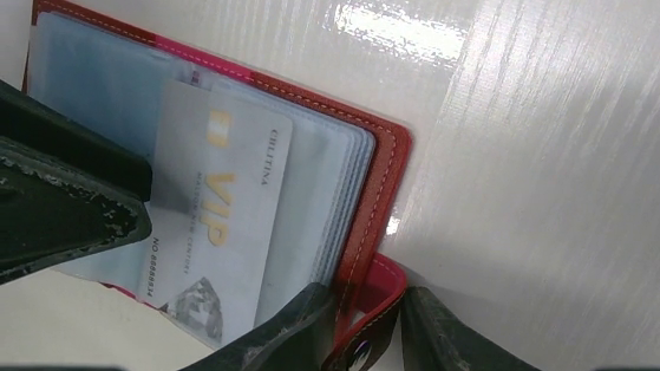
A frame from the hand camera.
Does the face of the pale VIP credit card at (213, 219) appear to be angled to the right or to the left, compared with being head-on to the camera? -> left
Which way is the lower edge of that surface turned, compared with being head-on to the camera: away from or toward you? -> away
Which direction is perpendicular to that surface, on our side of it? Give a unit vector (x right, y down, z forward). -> [-0.43, 0.11, -0.89]
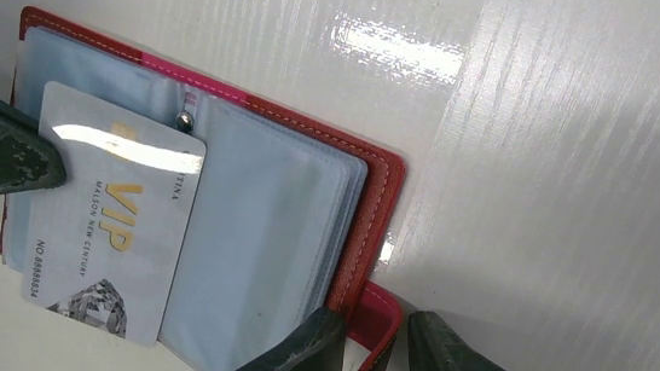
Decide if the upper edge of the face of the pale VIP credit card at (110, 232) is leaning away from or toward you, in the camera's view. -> toward
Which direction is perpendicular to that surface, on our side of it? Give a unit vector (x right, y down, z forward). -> [-0.35, 0.14, -0.93]
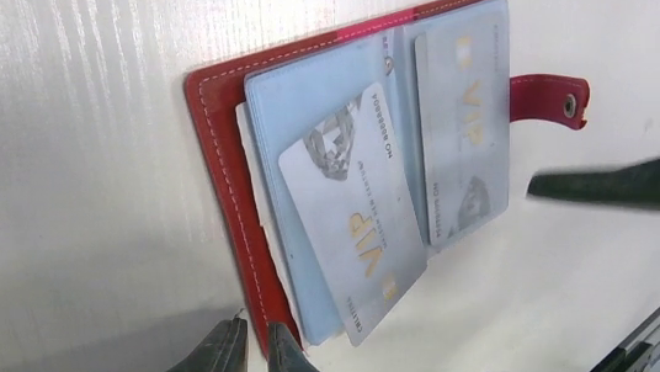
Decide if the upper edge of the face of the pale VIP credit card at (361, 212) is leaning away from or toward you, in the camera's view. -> toward
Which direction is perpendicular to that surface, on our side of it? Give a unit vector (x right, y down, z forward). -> [0.68, 0.11, -0.72]
